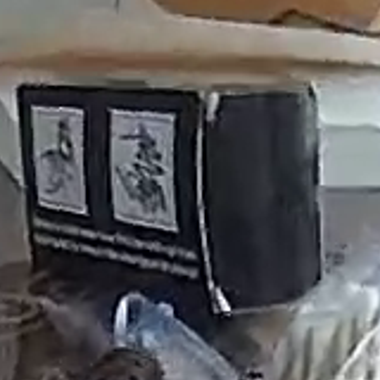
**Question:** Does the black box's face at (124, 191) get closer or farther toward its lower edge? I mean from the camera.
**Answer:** farther

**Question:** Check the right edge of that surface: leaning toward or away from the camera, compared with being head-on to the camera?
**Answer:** toward

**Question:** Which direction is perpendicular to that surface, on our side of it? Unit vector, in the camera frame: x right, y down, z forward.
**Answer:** [-0.82, 0.11, -0.56]

